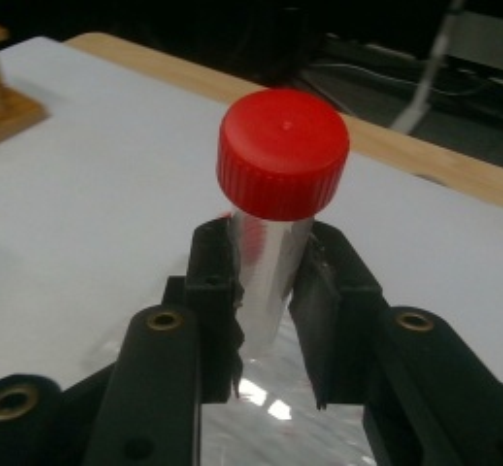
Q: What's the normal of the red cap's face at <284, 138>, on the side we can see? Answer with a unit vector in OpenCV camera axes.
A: (0.05, -0.49, -0.87)
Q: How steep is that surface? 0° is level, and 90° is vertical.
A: 14°
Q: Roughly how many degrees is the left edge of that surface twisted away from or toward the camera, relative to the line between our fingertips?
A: away from the camera by 1°
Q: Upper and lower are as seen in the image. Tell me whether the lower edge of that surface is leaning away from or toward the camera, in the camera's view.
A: toward the camera
